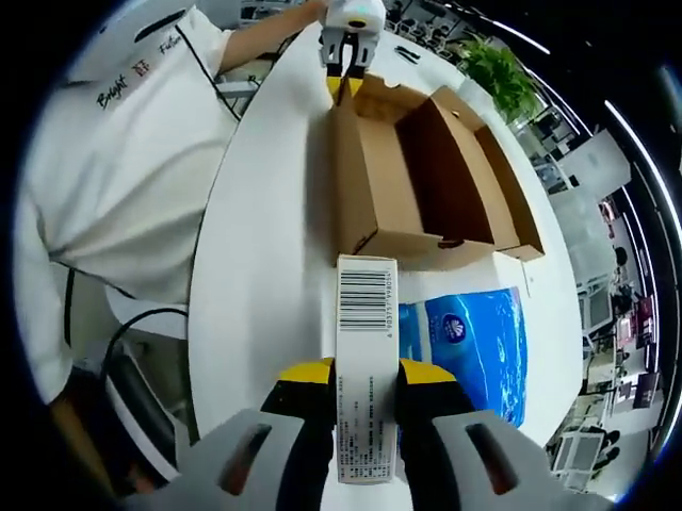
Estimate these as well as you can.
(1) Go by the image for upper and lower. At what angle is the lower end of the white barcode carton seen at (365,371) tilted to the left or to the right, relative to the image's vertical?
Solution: 1° to the left
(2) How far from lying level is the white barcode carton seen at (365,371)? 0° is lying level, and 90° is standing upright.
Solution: 2°
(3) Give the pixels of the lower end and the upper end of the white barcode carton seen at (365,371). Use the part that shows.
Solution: (363,483) and (367,255)
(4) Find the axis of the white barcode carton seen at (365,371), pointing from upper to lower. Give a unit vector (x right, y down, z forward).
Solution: x=-0.04, y=0.94, z=-0.34
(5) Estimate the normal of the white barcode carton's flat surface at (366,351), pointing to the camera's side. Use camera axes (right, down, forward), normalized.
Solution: x=0.00, y=-0.35, z=-0.94
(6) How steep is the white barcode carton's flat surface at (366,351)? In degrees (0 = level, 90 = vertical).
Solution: 18°
